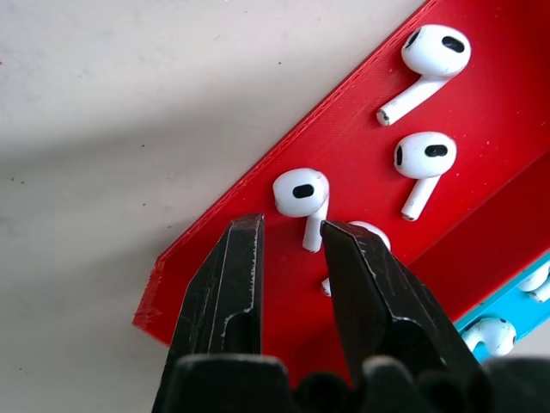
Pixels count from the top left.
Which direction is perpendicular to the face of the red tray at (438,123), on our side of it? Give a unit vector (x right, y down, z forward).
x=0.17, y=0.38, z=-0.91
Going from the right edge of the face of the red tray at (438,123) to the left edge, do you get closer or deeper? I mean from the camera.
Closer.
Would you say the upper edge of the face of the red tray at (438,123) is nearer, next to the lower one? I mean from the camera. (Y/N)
Y
